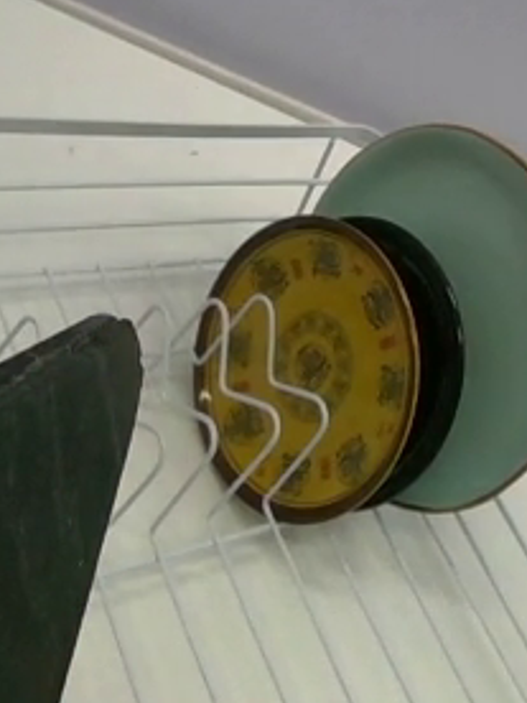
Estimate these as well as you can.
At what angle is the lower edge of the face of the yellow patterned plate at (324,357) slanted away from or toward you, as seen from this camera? toward by 2 degrees
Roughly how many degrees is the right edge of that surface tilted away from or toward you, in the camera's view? toward by 39 degrees
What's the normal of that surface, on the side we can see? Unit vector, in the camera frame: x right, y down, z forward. [-0.68, -0.03, -0.74]
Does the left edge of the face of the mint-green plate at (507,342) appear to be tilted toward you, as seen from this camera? no
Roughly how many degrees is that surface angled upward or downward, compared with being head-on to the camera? down by 2 degrees
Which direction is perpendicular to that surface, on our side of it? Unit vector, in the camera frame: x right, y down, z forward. [-0.65, 0.03, -0.76]
